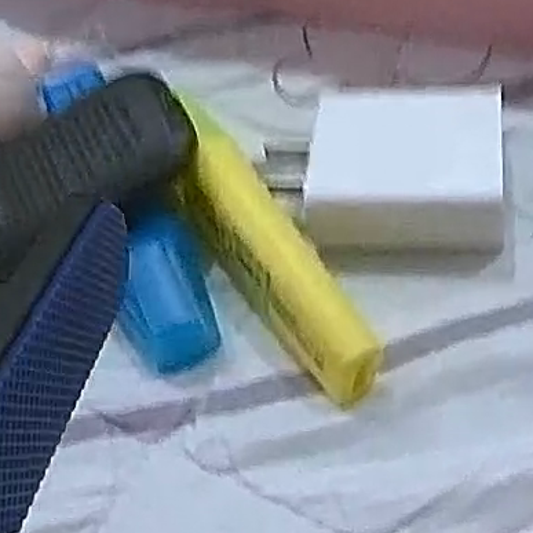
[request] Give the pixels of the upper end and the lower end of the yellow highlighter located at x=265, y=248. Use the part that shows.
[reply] x=171, y=91 and x=365, y=400
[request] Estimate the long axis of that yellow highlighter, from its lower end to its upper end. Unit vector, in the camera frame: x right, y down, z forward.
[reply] x=-0.46, y=-0.76, z=0.46
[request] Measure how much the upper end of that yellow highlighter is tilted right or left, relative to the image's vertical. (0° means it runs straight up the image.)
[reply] 32° left
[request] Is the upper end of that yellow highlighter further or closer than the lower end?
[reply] Further
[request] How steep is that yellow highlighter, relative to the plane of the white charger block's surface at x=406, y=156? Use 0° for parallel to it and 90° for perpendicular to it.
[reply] 5°
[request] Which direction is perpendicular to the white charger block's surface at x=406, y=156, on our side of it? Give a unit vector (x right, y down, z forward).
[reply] x=-0.20, y=-0.51, z=-0.83
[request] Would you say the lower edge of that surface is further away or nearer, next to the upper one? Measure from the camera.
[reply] Nearer
